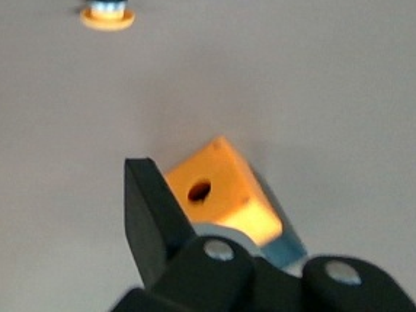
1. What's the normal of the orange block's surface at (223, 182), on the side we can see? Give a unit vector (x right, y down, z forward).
[-0.54, -0.56, -0.62]
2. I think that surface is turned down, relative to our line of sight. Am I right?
no
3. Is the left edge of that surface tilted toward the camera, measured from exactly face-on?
no
